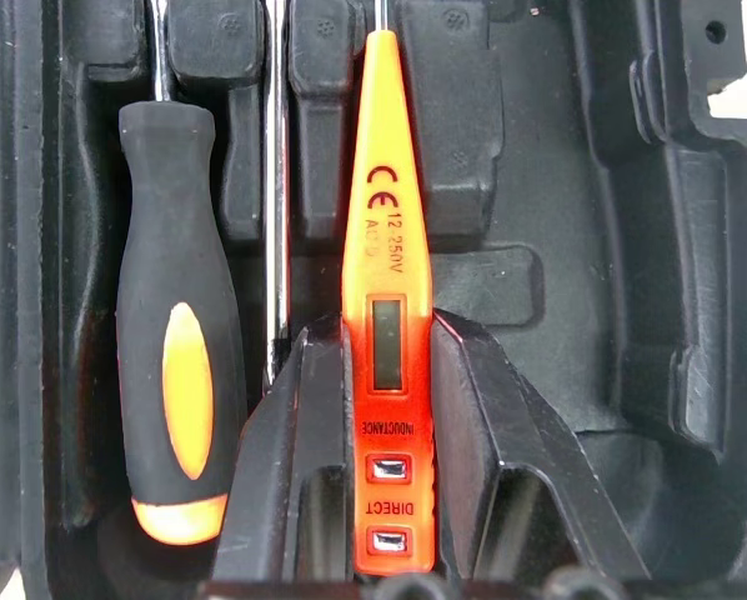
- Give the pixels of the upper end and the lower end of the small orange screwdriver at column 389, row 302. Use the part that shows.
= column 380, row 29 and column 397, row 575
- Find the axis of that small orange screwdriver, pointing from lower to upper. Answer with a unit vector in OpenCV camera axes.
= (-0.03, -1.00, 0.04)
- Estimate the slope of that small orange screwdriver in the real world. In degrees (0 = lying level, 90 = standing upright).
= 0 deg.
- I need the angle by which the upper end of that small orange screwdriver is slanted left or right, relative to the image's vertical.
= 2 deg left.
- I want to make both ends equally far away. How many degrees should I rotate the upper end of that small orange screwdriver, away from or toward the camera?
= Turn it 3 deg toward the camera.
